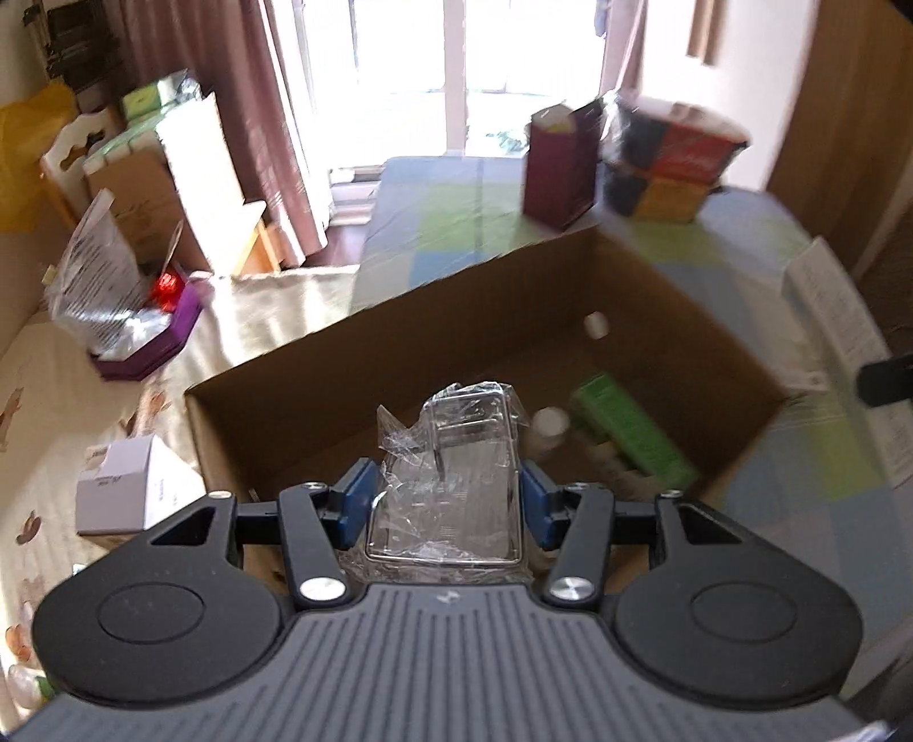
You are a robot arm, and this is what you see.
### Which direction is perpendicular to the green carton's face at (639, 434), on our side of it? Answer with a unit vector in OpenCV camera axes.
x=-0.06, y=-0.57, z=-0.82

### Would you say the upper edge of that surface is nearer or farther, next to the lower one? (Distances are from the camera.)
Farther.

